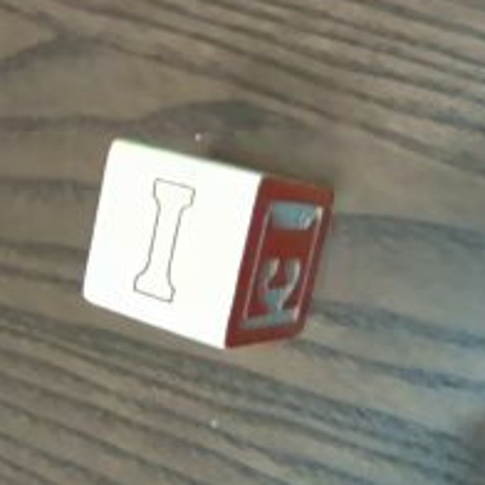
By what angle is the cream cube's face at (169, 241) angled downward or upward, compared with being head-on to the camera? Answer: Downward by 3 deg
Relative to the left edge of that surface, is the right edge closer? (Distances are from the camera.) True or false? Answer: True
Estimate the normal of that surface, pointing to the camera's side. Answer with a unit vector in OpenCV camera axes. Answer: (-0.48, 0.05, -0.88)
